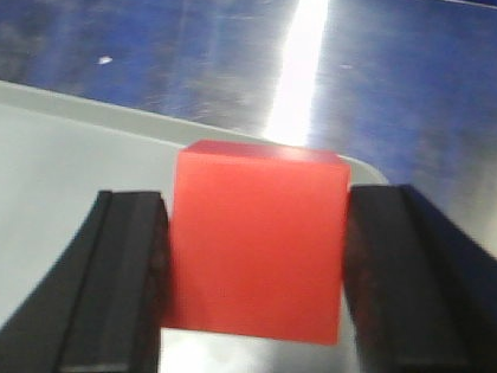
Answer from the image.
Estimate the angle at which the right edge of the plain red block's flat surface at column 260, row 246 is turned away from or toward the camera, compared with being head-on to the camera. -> 3 deg toward
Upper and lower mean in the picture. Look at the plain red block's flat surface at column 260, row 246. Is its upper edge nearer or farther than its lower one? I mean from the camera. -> nearer
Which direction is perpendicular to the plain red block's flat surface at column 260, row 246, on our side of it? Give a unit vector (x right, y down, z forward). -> x=-0.07, y=0.19, z=-0.98
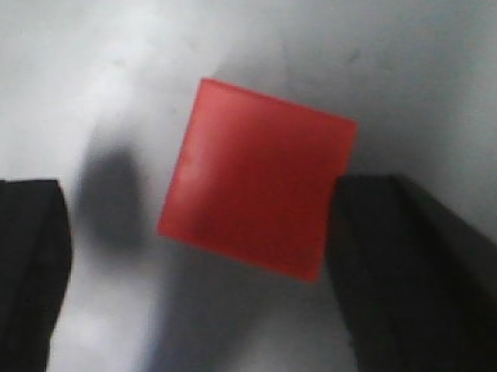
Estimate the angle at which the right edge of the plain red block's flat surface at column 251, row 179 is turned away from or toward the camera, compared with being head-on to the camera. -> 1 deg away
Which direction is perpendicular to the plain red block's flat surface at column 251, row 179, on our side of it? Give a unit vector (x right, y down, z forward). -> x=0.01, y=0.09, z=-1.00
